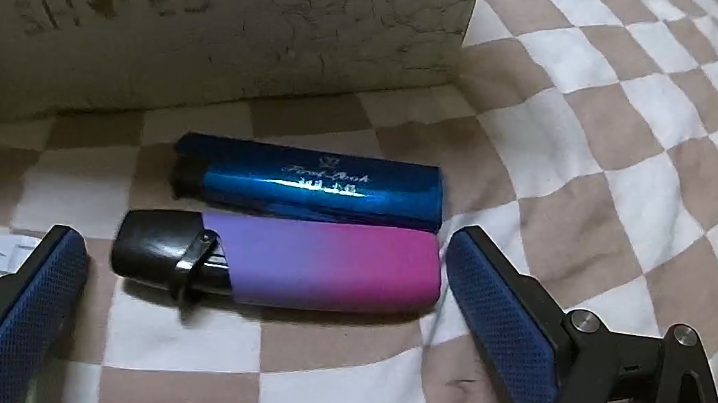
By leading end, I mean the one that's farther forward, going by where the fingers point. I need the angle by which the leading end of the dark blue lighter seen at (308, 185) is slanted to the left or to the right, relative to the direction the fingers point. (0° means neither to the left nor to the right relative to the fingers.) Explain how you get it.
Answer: Ends: left (172, 162); right (444, 201)
Axis, right to left (right, down, forward): (-0.99, -0.14, 0.00)
Fingers: (-0.20, -0.46, 0.87)
Result: left by 75 degrees
